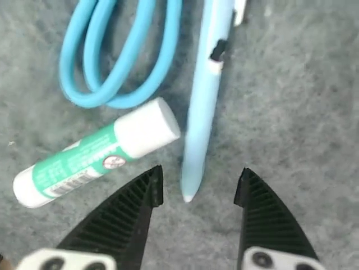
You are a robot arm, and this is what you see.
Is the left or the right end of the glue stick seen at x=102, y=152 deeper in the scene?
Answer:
the left end
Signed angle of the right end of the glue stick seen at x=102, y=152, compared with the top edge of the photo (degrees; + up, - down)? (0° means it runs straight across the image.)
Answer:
28
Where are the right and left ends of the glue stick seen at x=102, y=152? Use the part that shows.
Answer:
x=173, y=114 and x=16, y=198
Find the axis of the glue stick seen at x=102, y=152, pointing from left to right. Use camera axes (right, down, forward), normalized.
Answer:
(0.87, -0.45, -0.22)
